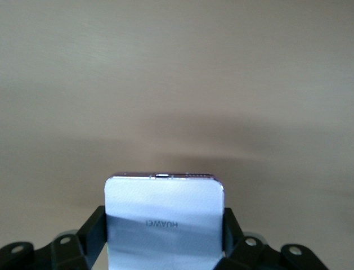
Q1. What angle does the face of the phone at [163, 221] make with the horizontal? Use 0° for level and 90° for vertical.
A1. 8°

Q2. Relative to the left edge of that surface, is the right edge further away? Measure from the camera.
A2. No

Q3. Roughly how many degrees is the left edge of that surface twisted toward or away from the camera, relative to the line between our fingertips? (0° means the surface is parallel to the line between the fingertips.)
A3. Away from the camera by 5°

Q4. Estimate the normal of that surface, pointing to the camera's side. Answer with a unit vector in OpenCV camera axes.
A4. [-0.09, 0.04, -0.99]

